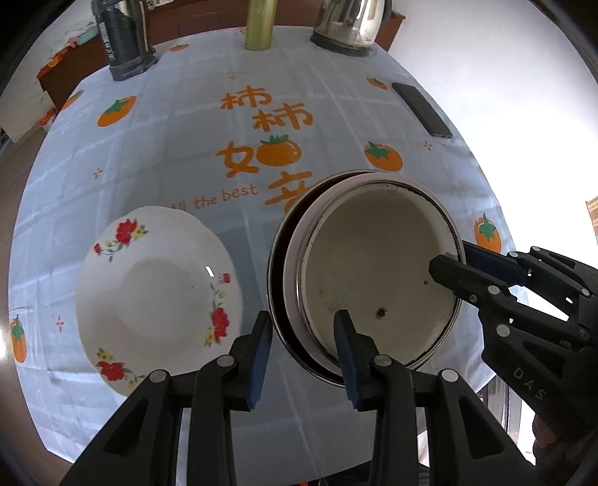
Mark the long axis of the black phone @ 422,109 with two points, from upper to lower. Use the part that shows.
397,79 and 445,141
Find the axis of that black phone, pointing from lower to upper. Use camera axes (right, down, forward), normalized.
[-0.30, -0.92, 0.26]
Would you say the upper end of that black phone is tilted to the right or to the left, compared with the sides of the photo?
to the left
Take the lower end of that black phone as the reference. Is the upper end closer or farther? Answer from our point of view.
farther
